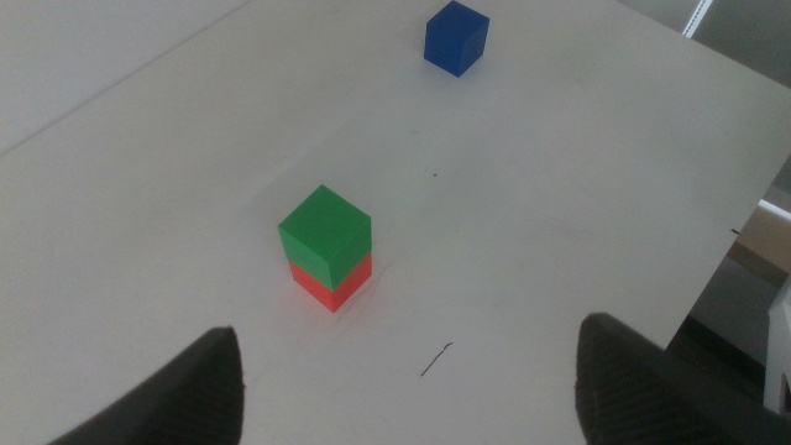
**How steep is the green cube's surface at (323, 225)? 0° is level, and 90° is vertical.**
8°

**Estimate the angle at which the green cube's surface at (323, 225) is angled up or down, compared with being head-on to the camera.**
up by 25°

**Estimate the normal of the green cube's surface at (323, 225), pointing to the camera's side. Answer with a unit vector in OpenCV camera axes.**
(0.04, -0.43, -0.90)

